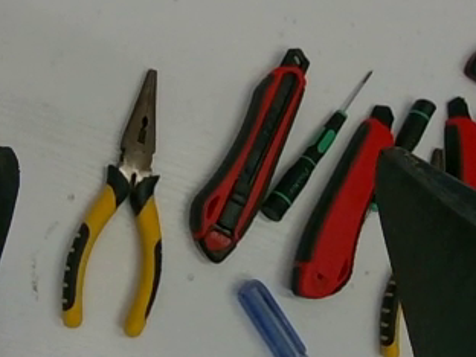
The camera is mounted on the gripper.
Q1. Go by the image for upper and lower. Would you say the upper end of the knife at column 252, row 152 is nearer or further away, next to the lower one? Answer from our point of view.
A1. further away

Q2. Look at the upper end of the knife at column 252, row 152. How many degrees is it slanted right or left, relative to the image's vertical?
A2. 25 degrees right

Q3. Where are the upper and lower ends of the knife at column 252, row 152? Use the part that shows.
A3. column 299, row 49 and column 204, row 257

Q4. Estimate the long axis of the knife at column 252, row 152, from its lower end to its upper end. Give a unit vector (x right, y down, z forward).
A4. (0.41, -0.88, 0.22)

